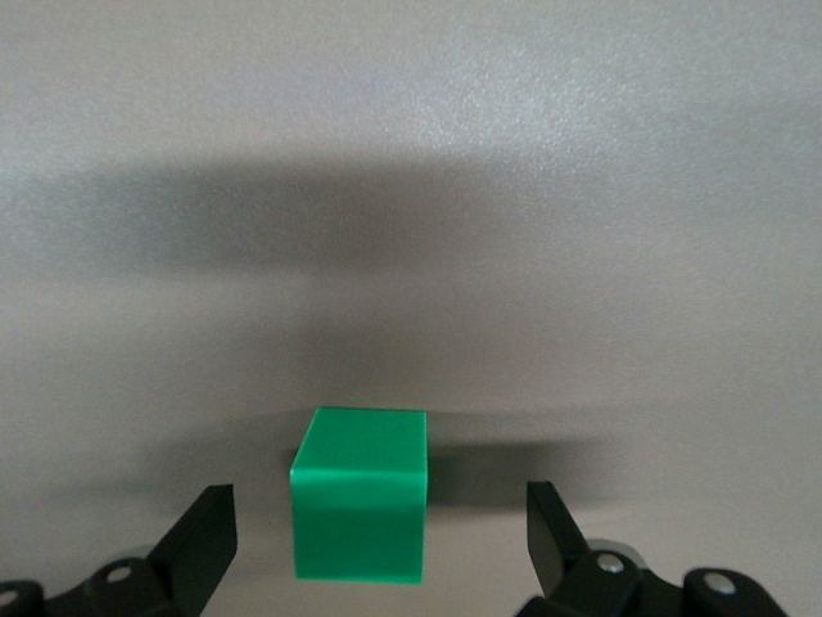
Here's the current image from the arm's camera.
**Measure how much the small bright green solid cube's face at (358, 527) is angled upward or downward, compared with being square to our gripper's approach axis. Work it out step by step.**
Normal (right, down, forward): (-0.03, 0.23, -0.97)
Fingers: (0.00, -0.11, 0.99)
Result: 7° down

